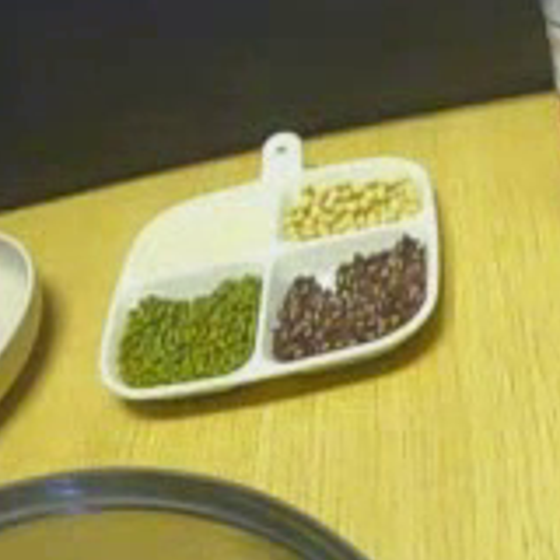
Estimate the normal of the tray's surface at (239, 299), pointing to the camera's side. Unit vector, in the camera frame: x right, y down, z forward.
(-0.34, -0.75, -0.56)
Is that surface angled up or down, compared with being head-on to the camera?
up
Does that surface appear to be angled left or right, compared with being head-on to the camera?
left
